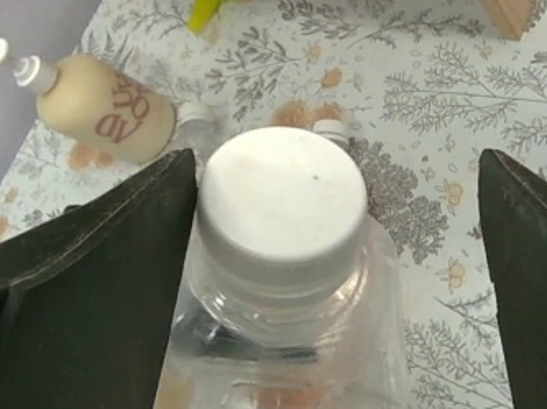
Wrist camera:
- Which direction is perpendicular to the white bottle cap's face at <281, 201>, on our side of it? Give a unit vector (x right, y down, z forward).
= (0.04, -0.52, -0.85)
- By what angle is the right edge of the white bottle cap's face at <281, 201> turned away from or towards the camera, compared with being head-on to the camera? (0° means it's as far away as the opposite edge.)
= 3° away from the camera
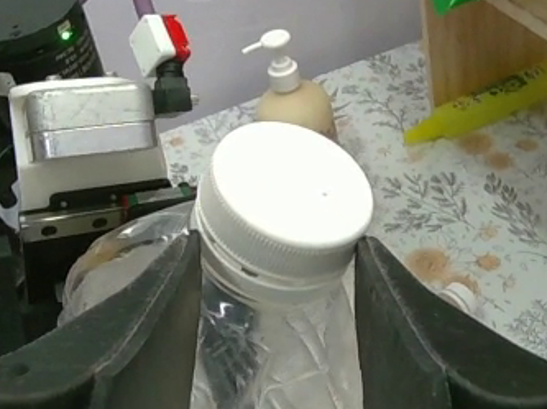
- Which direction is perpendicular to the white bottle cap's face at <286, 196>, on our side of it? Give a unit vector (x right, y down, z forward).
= (0.20, -0.65, -0.73)
